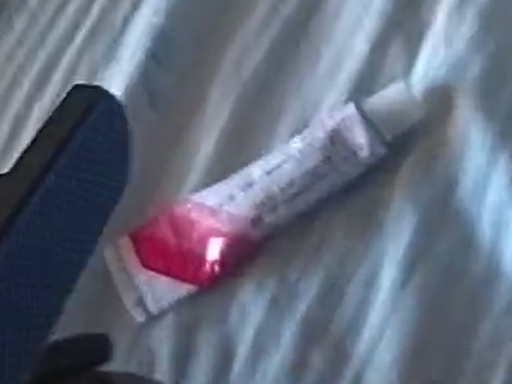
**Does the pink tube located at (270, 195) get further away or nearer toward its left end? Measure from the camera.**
Further away.

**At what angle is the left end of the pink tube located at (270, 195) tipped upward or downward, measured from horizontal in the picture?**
34° downward.

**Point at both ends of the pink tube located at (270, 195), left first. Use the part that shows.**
(117, 292) and (419, 91)

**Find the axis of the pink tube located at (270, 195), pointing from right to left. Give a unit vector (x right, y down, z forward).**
(-0.79, 0.55, 0.26)

